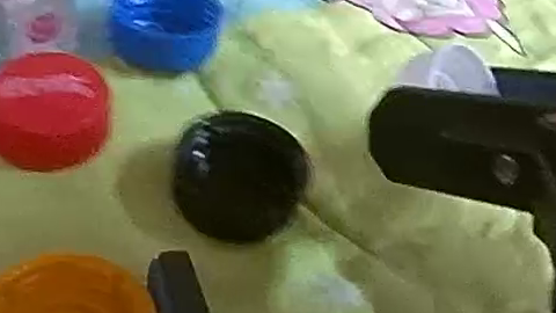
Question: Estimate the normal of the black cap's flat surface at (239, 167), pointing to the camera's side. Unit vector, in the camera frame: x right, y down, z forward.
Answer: x=0.28, y=-0.60, z=-0.75

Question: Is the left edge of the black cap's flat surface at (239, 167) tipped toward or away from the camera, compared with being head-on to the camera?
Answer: Toward the camera.

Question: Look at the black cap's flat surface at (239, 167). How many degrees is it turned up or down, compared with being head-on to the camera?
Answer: 37 degrees up.

